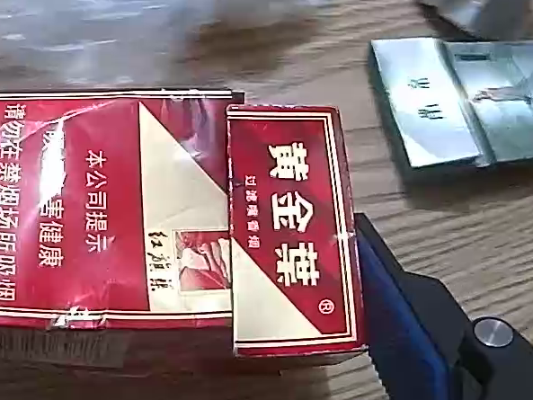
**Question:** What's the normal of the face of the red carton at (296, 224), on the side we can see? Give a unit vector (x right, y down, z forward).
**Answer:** (0.22, -0.38, -0.90)

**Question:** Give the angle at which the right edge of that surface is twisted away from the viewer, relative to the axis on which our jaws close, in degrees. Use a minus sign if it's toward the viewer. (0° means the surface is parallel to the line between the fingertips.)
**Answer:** 0

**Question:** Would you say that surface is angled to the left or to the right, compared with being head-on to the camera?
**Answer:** Right

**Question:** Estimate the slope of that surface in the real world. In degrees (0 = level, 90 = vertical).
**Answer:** 4 degrees

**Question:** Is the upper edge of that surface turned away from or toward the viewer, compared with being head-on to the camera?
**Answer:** Away

